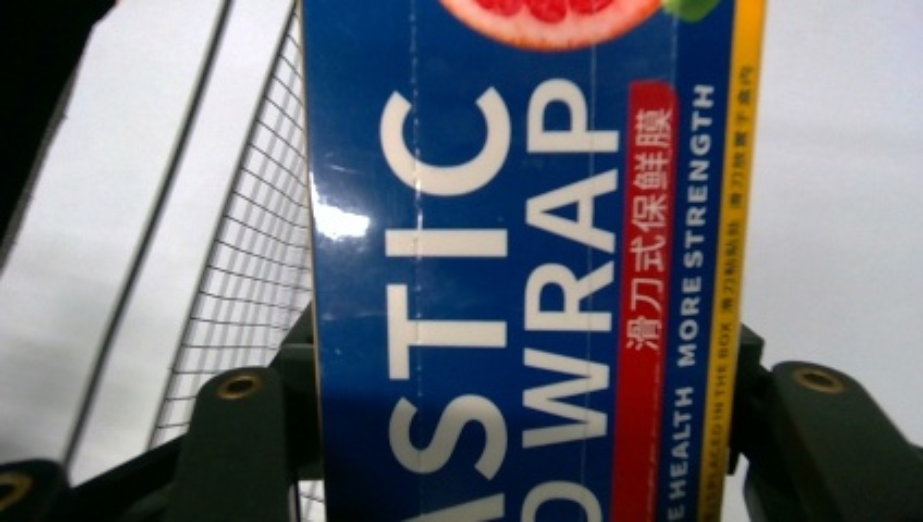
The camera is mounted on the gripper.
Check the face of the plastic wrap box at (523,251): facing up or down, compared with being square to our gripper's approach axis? up
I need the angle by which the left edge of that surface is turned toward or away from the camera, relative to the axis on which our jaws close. away from the camera by 2 deg
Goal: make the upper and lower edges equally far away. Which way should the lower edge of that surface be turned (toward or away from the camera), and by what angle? turn it toward the camera by 8 deg
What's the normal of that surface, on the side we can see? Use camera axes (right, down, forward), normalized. [-0.02, 0.15, -0.99]
